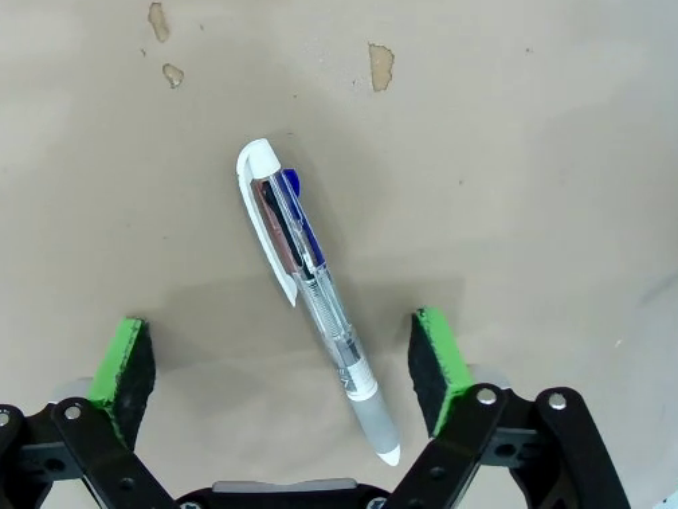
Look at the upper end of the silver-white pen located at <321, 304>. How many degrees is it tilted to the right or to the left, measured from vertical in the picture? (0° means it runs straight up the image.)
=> To the left by 26 degrees
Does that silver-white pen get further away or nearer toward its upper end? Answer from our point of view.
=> Nearer
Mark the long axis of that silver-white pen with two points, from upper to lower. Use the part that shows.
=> <244, 145> and <398, 464>
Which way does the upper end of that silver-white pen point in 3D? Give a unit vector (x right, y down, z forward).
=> [-0.35, -0.80, -0.48]
